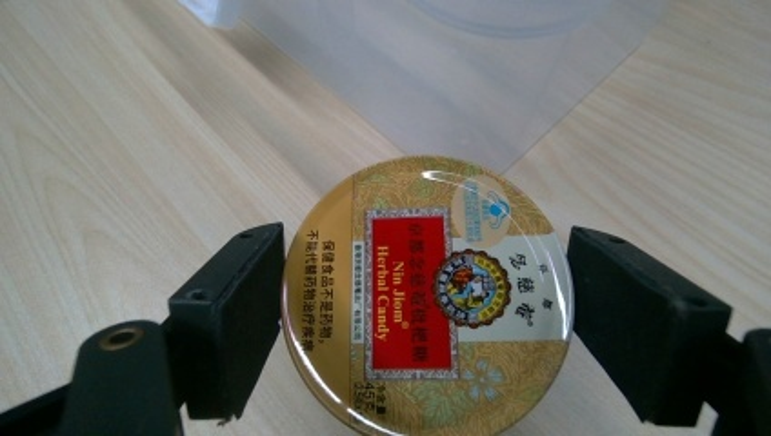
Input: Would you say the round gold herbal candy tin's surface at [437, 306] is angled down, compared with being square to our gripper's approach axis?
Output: no
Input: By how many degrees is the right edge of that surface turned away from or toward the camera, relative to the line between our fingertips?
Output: 3° toward the camera
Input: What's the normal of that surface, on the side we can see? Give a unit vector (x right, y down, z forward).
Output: [-0.05, -0.33, -0.94]
